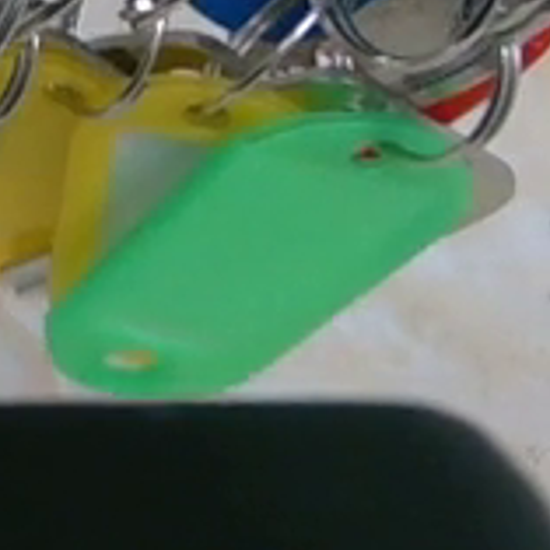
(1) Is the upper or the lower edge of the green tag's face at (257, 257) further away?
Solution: lower
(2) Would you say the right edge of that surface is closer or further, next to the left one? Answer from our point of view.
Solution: further
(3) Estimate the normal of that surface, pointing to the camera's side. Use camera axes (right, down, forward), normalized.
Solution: (0.21, 0.76, -0.62)
